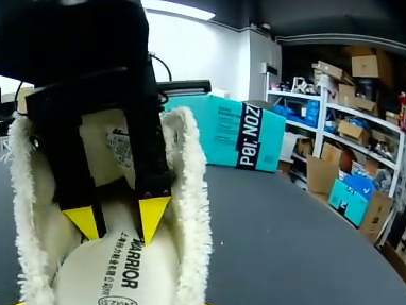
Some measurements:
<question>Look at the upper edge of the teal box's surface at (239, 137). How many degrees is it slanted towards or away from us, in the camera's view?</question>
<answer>towards us by 13 deg</answer>
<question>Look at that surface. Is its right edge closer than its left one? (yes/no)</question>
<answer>no</answer>
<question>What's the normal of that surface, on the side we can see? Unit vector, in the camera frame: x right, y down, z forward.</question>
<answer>(0.42, 0.24, -0.88)</answer>
